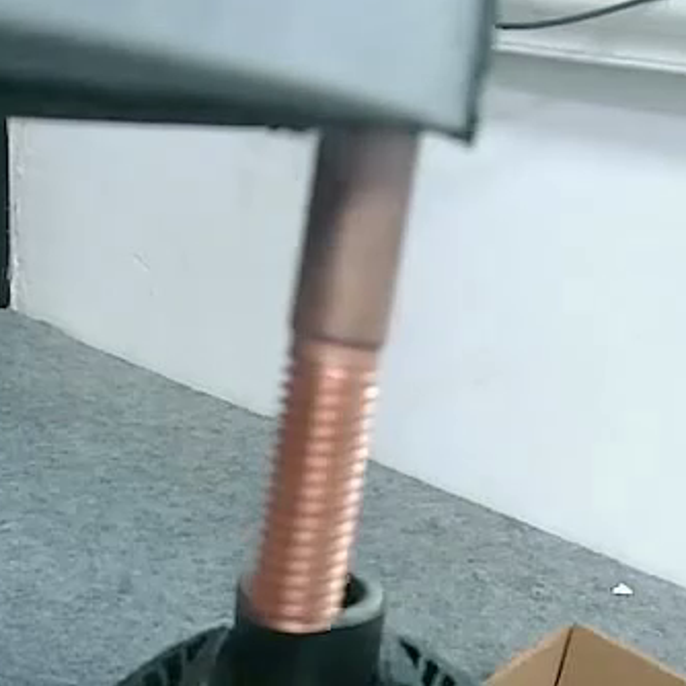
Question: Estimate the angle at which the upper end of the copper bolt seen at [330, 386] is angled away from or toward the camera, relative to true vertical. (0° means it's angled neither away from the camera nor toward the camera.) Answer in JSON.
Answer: {"direction": "toward", "degrees": 2}

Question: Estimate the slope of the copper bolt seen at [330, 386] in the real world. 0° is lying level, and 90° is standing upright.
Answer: 87 degrees.

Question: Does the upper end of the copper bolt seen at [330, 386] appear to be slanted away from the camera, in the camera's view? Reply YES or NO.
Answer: NO

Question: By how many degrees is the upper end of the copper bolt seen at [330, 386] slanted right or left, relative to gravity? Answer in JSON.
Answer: {"direction": "right", "degrees": 2}

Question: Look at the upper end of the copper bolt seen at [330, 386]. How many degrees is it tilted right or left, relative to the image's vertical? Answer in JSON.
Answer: {"direction": "right", "degrees": 9}

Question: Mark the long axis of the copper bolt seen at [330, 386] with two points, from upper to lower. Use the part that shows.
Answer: [370, 125] and [292, 632]

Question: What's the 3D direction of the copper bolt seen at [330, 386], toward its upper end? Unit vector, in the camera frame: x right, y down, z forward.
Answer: (0.15, -0.94, -0.31)

